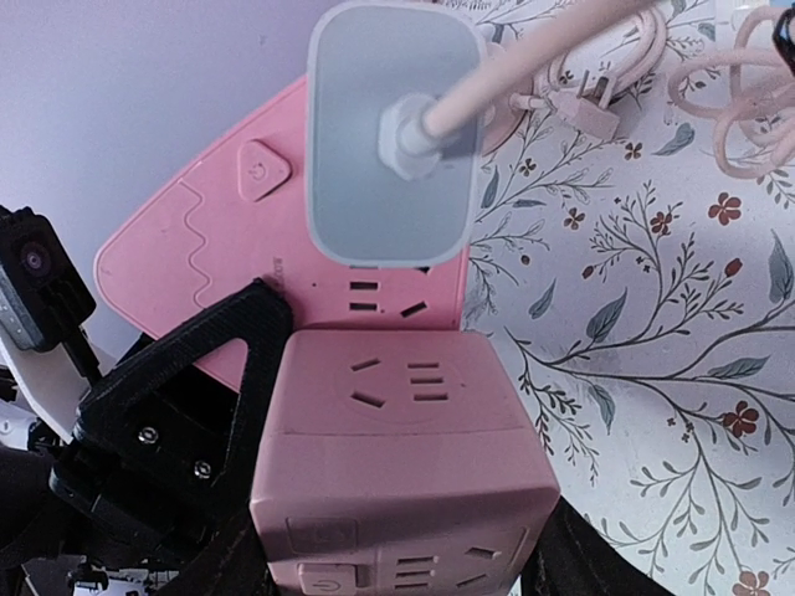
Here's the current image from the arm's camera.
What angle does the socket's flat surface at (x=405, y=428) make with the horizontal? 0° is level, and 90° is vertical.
67°
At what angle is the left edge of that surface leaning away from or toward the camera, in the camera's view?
6° toward
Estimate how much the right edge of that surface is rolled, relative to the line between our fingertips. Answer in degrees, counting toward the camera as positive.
-6
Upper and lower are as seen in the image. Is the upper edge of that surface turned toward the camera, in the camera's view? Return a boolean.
false
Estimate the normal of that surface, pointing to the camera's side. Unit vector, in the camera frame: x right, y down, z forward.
(0.07, -0.88, -0.46)
